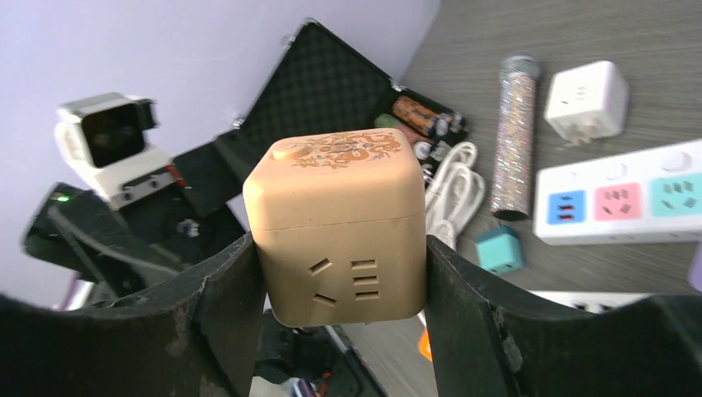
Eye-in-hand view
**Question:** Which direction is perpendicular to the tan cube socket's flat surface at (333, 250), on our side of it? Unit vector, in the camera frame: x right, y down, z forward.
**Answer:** [-0.02, 0.38, -0.93]

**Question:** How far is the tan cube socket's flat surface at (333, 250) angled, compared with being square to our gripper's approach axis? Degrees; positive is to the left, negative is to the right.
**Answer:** 1

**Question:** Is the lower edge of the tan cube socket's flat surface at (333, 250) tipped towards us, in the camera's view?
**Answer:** no

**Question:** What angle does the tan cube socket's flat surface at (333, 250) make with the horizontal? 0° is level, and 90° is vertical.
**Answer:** 70°

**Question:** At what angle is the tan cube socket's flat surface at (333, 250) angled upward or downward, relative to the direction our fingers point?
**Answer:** up by 28°

